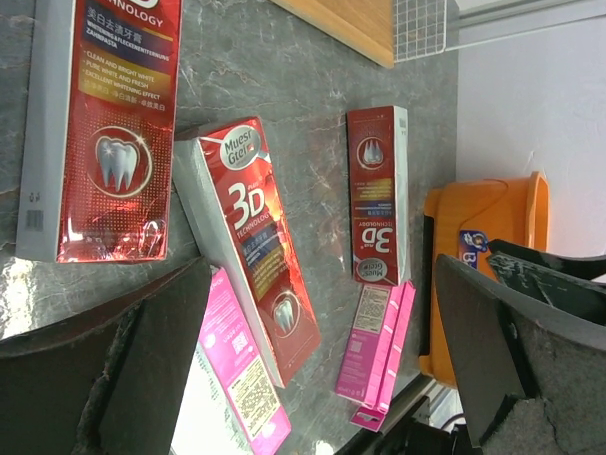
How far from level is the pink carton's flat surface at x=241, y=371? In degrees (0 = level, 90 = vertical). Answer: 0°
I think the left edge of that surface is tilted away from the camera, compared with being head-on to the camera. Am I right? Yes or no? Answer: No
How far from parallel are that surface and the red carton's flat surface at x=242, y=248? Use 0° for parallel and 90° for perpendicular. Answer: 3°
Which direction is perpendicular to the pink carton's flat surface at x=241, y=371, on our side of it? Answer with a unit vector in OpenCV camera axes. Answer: [0.79, 0.04, -0.61]
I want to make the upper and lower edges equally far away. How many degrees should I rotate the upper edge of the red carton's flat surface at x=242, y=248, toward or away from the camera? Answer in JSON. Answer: {"turn": "away", "degrees": 4}
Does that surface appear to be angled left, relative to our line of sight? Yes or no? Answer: No
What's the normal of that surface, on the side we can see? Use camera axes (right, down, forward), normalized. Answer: [0.82, 0.02, -0.57]
